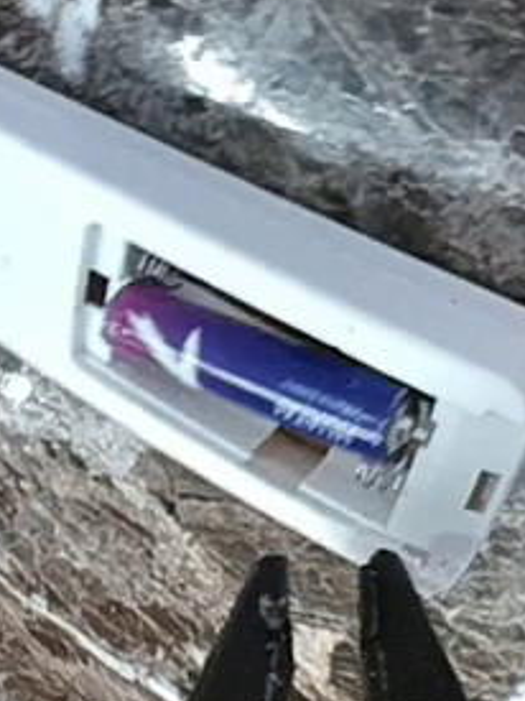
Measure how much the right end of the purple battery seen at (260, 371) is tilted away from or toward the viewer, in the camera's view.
Toward by 24°.
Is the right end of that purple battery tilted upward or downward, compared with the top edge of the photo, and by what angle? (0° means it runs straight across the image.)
Down by 26°.
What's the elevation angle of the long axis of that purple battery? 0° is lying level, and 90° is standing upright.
3°.
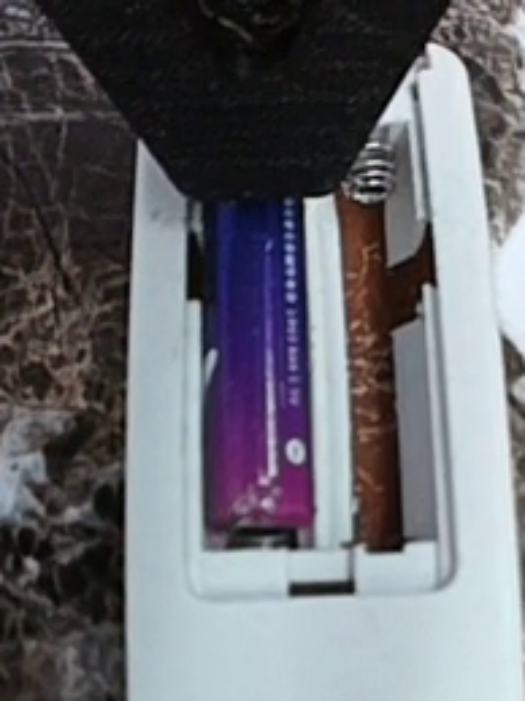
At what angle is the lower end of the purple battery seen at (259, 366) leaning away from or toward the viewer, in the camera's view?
Toward by 23°.
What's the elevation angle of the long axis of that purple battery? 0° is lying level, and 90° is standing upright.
1°.
